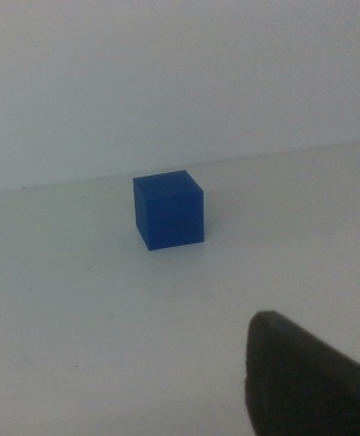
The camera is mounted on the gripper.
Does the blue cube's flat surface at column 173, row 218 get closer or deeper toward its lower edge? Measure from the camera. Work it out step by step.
Normal (right, down, forward): [0.25, 0.51, -0.82]
Result: deeper
